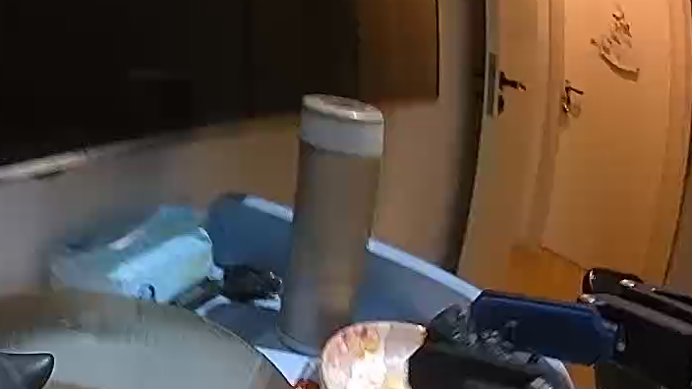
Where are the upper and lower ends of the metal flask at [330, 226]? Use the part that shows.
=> [342, 97] and [306, 353]
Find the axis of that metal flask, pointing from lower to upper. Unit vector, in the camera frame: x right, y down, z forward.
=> [0.16, -0.94, -0.28]
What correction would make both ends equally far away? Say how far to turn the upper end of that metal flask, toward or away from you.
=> turn it away from me by 20°
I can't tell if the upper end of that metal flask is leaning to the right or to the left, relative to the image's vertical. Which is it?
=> to the right
